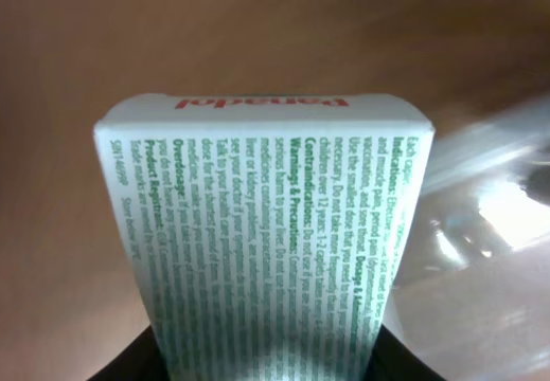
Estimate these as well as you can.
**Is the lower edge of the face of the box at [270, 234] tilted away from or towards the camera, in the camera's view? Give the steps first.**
Normal (right, down, forward): x=0.01, y=0.40, z=-0.91
Result: away from the camera

